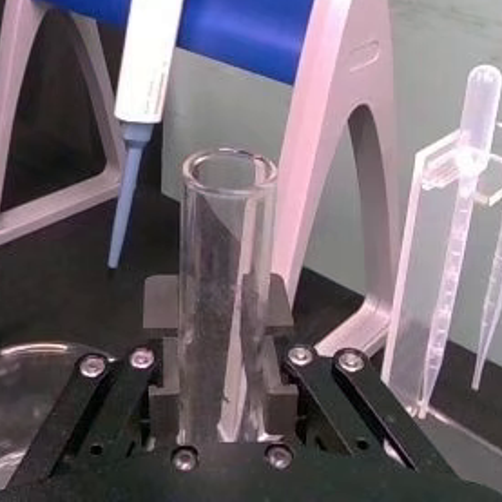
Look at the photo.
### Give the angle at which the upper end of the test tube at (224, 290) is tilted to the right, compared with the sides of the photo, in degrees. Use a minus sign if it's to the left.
3

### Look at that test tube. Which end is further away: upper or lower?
the lower end

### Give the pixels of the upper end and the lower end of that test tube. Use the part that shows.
(231, 150) and (217, 446)

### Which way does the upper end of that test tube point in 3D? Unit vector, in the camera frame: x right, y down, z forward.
(0.06, -0.89, -0.46)

